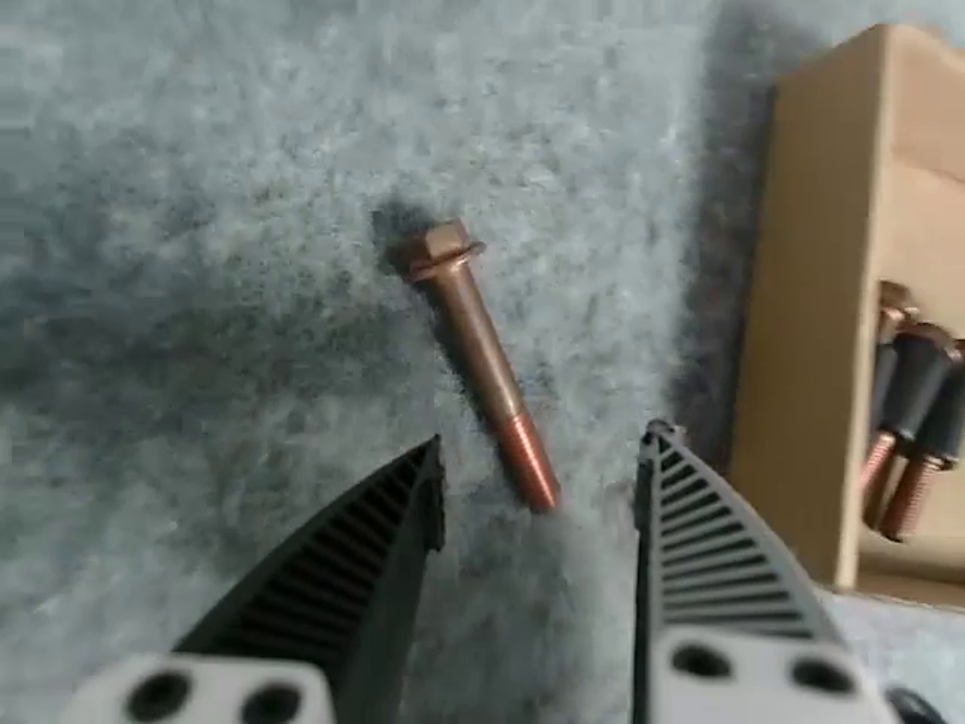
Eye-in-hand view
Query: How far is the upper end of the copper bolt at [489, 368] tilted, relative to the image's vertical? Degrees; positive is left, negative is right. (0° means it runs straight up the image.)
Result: 23
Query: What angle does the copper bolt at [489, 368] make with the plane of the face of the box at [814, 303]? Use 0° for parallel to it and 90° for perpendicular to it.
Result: 39 degrees
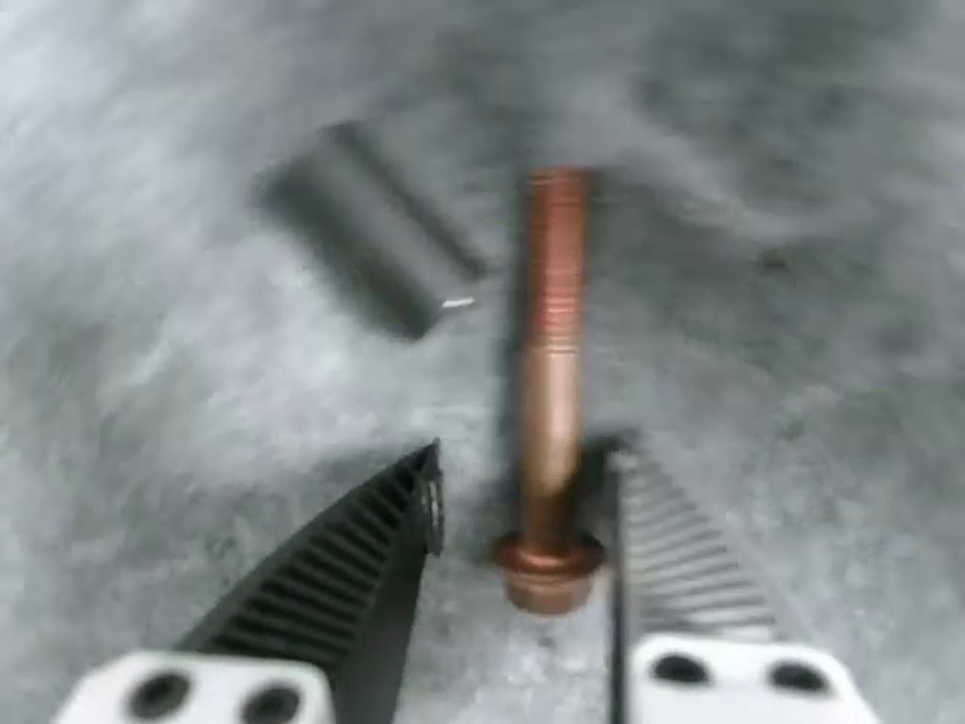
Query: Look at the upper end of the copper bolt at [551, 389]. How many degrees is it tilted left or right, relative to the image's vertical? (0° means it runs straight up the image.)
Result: 2 degrees right
